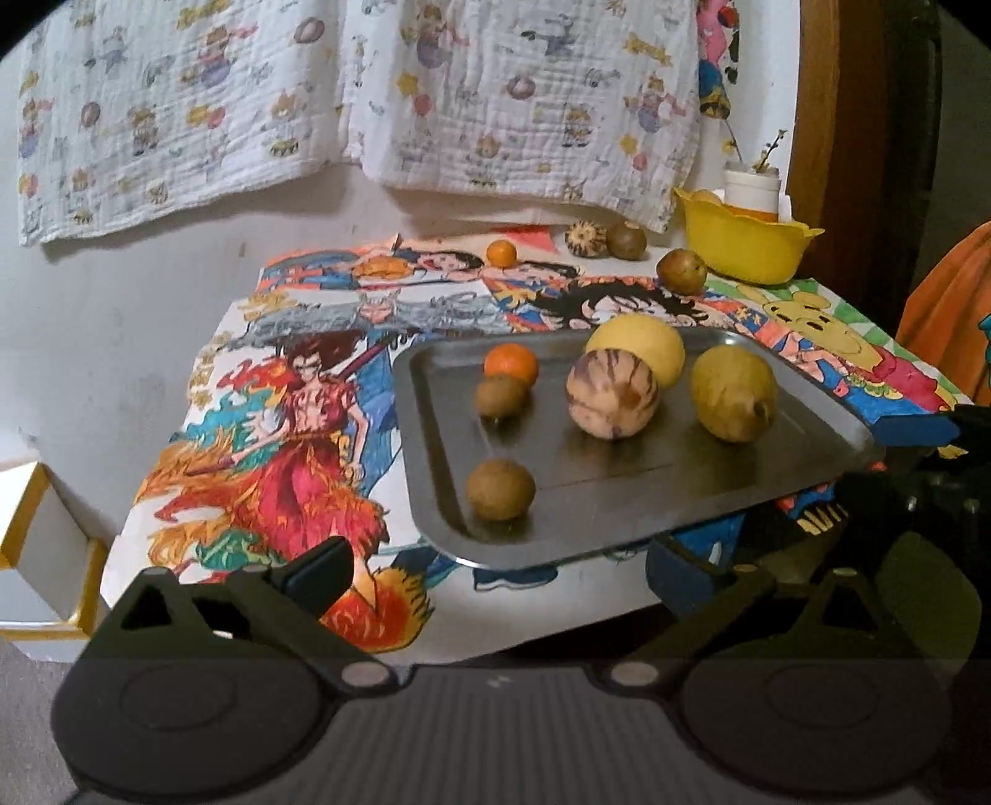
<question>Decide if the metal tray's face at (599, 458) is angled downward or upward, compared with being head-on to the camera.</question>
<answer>up</answer>
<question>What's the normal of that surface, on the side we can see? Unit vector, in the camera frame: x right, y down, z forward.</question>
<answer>x=0.04, y=-0.83, z=-0.56</answer>
